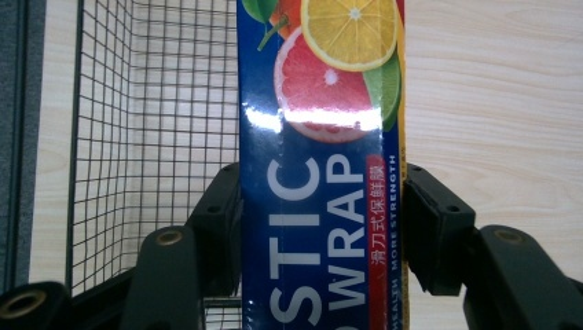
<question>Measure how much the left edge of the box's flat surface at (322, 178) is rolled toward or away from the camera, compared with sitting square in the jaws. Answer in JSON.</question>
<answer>{"direction": "away", "degrees": 1}</answer>
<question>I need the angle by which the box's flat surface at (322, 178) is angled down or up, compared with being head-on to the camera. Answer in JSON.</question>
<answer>{"direction": "none", "degrees": 0}</answer>
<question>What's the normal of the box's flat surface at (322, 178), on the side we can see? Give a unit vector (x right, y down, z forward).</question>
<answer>[-0.03, -0.04, -1.00]</answer>
